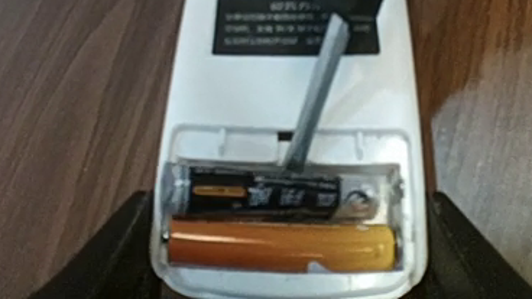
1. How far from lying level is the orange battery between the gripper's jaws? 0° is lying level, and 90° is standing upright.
26 degrees
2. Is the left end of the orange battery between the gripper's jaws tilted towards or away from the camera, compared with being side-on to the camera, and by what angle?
3 degrees towards
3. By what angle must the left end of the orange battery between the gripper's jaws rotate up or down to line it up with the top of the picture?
turn it 2 degrees down
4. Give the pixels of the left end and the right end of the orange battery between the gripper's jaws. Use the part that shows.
(168, 240) and (395, 247)
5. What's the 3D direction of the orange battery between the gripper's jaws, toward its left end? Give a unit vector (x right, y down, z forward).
(-1.00, -0.05, -0.01)
